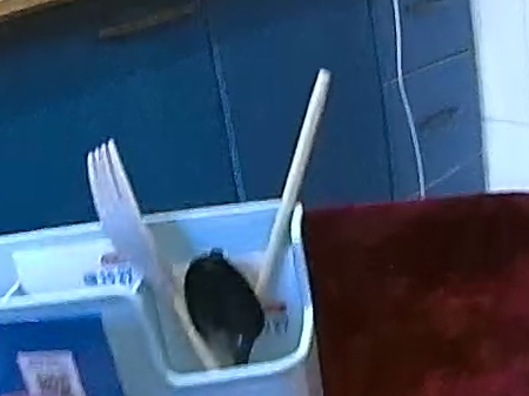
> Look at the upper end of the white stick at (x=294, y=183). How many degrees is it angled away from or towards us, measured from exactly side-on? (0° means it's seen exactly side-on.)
15° towards us.
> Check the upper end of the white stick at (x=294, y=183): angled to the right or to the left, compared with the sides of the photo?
To the right.
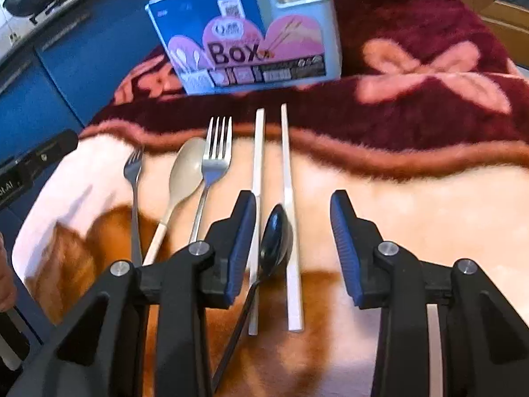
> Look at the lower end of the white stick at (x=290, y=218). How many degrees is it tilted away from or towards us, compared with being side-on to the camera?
36° towards us.
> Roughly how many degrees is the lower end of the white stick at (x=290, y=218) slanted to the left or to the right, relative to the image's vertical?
4° to the right.
